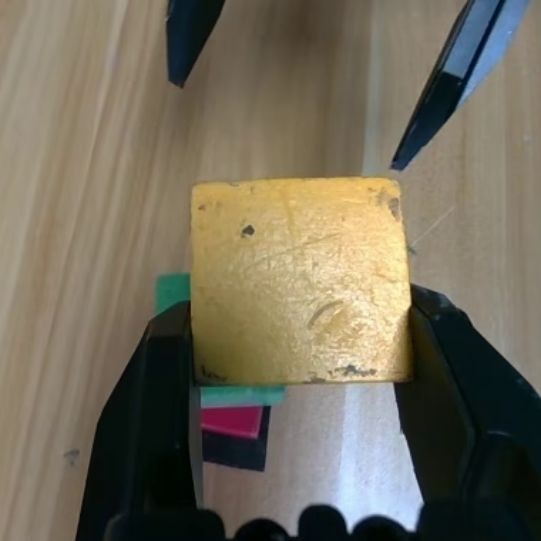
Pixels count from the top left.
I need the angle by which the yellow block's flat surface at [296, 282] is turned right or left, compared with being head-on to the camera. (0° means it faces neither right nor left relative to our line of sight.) 7 deg right.
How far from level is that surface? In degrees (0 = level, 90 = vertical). 8 deg.
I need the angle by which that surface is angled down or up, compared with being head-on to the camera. 10 deg up.
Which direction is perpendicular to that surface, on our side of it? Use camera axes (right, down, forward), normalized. x=0.07, y=-0.19, z=-0.98
